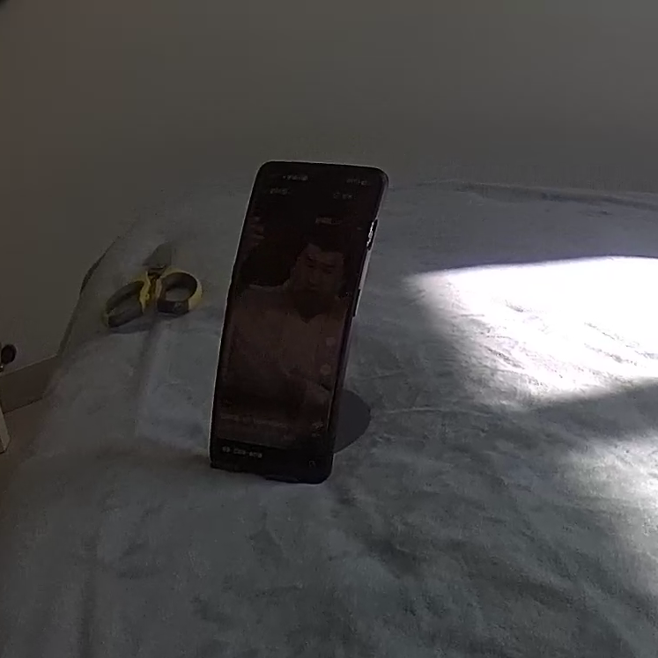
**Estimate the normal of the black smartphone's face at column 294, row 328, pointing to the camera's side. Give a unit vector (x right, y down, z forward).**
[-0.36, 0.01, -0.93]

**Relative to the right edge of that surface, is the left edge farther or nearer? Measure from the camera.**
Farther

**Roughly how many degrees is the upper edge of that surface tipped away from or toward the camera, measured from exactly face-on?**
Toward the camera by 1 degree

